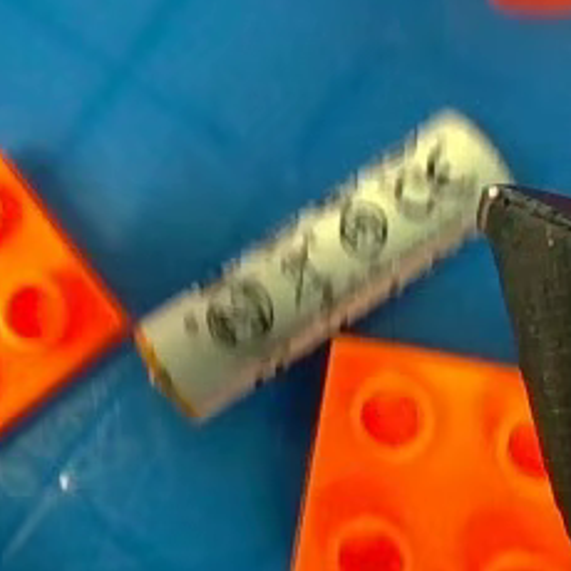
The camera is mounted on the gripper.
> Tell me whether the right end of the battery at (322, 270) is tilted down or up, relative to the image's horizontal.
up
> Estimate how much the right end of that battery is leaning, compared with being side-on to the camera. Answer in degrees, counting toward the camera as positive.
-6
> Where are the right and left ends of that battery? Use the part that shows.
(490, 143) and (160, 391)
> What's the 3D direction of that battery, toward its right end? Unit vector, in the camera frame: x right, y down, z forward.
[0.79, -0.61, 0.06]
